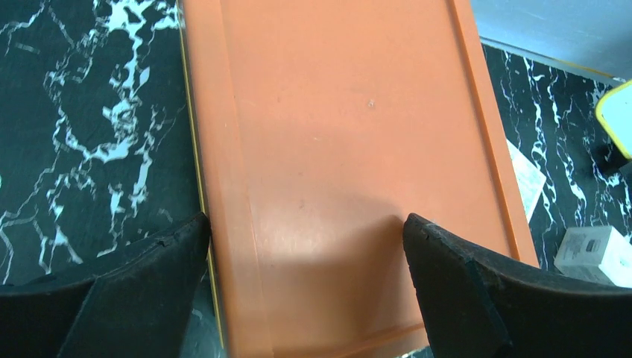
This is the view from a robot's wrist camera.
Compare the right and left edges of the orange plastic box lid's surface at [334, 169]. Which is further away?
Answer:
the right edge
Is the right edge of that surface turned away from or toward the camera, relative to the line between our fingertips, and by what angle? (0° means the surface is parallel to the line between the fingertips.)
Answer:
away from the camera by 24°
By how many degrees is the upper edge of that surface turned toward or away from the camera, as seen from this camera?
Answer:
away from the camera by 14°
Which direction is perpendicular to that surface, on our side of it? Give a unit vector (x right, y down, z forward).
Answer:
(0.42, -0.19, -0.89)
